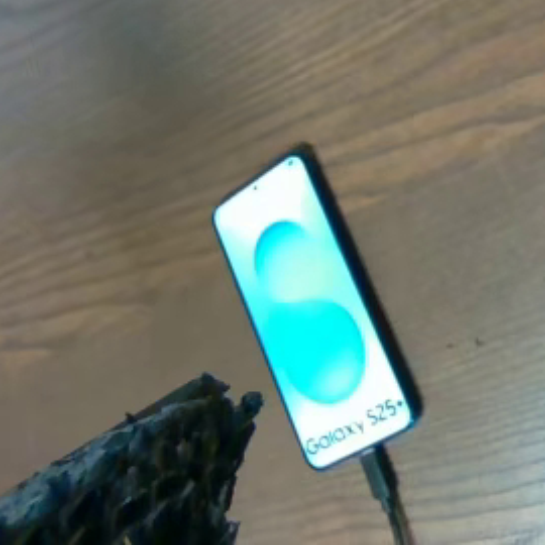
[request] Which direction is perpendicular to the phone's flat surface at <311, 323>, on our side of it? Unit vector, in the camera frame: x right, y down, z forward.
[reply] (-0.67, 0.08, -0.73)
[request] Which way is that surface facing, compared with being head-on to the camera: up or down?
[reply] down
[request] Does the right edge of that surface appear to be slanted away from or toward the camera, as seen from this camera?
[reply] toward the camera
